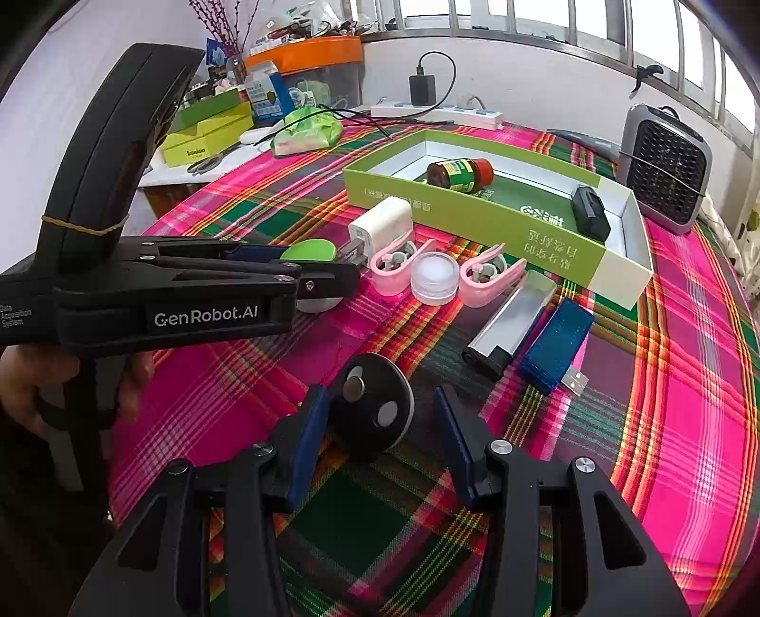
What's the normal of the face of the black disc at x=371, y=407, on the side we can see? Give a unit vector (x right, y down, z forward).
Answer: x=-0.38, y=-0.31, z=-0.87
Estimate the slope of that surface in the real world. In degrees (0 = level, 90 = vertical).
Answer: 27°
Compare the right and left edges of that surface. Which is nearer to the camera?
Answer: Right
